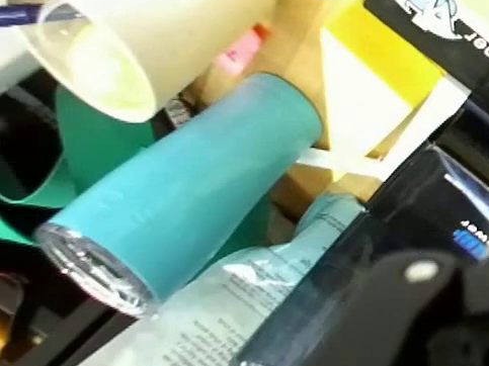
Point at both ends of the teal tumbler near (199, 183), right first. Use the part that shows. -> (304, 95) and (77, 285)
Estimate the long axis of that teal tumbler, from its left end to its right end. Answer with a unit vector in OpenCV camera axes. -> [0.61, -0.62, 0.50]
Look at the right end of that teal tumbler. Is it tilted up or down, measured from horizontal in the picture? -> up
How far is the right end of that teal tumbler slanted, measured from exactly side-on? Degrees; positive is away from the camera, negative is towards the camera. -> 29
